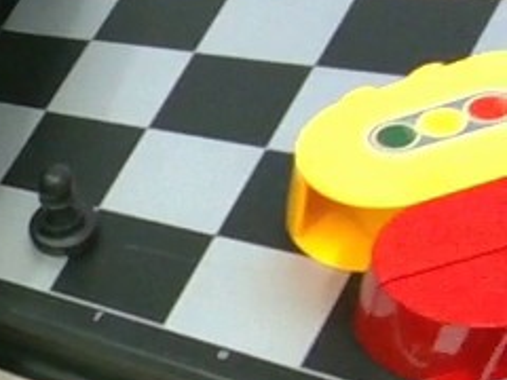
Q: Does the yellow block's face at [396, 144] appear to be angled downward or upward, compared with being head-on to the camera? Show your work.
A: Normal (right, down, forward): [0.03, -0.61, -0.79]
Result: up
